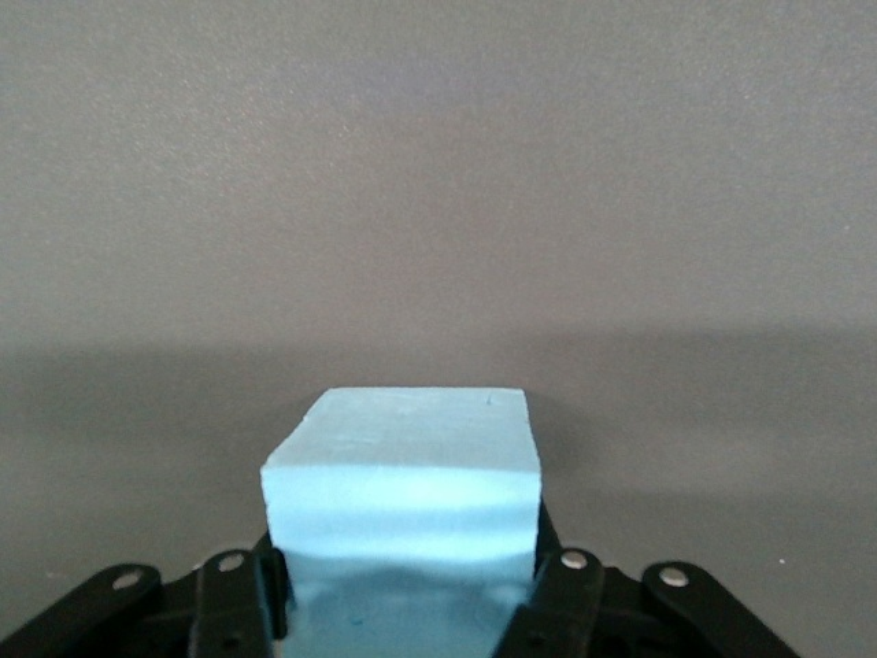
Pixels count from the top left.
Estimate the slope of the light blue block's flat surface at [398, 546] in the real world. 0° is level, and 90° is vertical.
3 degrees
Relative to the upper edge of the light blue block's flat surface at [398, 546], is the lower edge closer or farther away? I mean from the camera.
farther away
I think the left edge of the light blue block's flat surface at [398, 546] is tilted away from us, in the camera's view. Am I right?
yep
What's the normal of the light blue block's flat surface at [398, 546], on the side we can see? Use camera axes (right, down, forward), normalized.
(-0.07, 0.21, -0.97)
